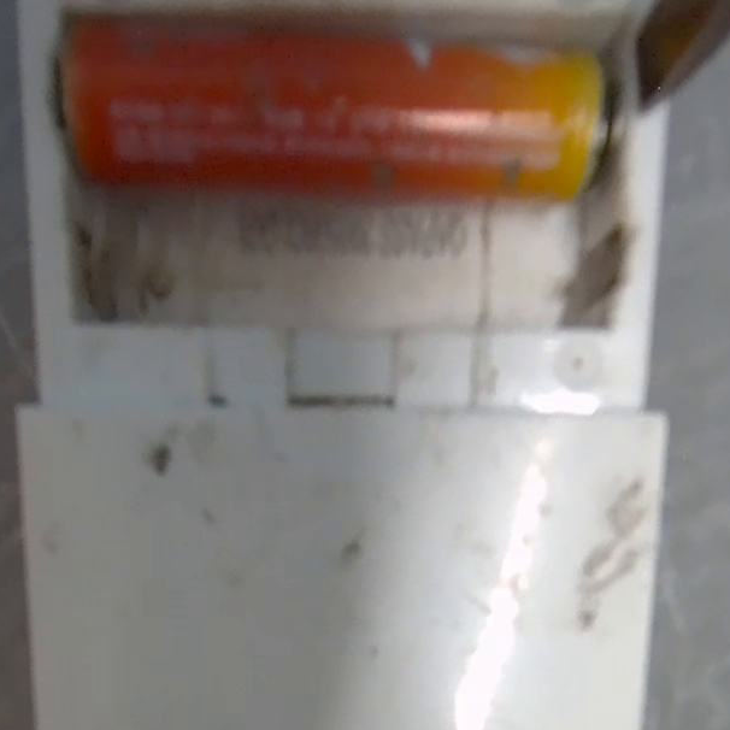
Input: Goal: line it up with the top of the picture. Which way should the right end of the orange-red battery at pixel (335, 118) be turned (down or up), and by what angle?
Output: Turn it up by 2°
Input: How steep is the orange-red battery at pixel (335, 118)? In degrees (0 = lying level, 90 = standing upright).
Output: 20°
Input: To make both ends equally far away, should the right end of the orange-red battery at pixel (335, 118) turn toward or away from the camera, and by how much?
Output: Turn it toward the camera by 1°
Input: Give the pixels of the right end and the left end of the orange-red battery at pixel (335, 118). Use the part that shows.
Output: (607, 130) and (59, 107)
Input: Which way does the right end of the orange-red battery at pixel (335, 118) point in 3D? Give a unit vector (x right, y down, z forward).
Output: x=1.00, y=0.04, z=0.06
